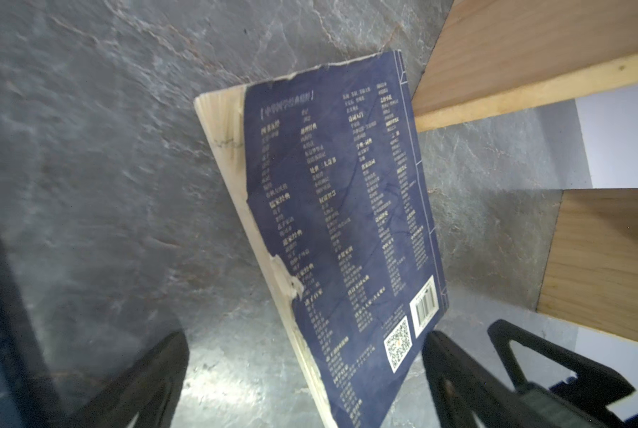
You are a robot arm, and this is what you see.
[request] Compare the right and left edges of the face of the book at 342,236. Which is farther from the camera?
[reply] Right
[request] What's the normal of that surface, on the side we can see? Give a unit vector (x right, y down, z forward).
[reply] [0.63, 0.05, -0.78]
